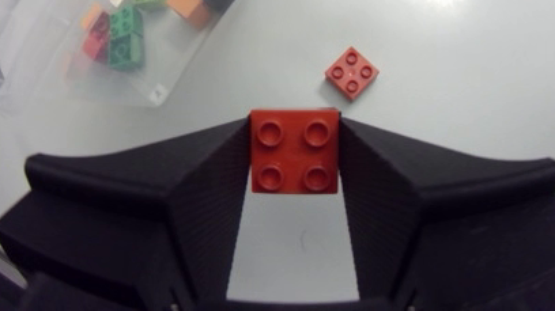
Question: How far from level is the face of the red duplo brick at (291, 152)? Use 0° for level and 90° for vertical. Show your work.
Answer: Normal (right, down, forward): [-0.10, 0.20, -0.98]
Up: [-0.20, 0.03, -0.98]
Result: 11 degrees

